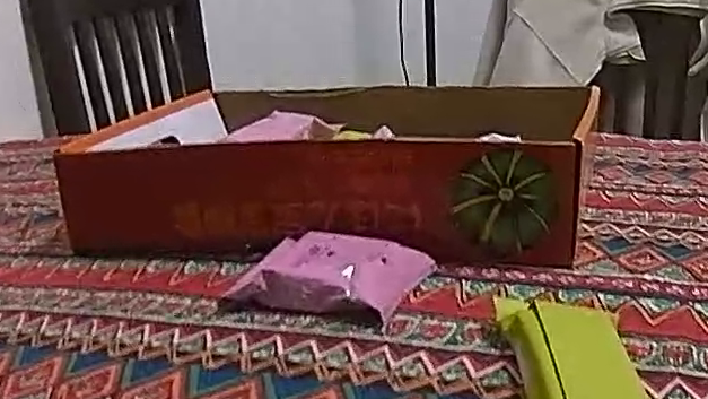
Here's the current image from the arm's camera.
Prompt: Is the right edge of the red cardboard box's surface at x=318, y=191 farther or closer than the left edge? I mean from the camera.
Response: closer

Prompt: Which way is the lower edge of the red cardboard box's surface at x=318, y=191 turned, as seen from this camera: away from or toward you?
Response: away

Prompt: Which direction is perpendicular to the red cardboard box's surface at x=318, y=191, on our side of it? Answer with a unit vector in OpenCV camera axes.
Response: x=-0.30, y=0.30, z=-0.91

